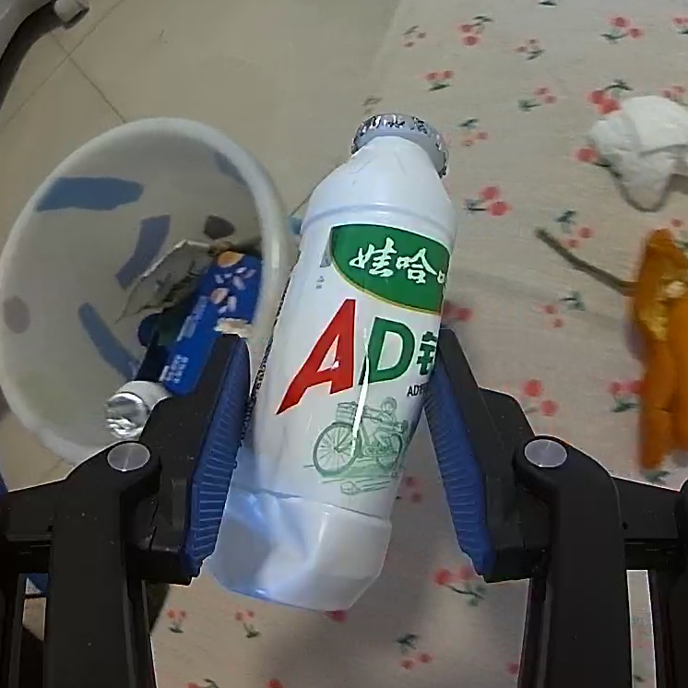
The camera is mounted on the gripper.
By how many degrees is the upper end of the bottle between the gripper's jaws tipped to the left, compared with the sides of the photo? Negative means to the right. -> -14
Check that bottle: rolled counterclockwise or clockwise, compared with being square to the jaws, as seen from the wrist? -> CW
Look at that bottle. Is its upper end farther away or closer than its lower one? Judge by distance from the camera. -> farther away
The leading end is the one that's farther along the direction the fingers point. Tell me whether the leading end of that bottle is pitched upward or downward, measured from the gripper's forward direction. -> up
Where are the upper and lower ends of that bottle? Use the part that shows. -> [405, 115] and [284, 605]
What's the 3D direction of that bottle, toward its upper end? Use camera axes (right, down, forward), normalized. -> [0.23, -0.95, 0.20]
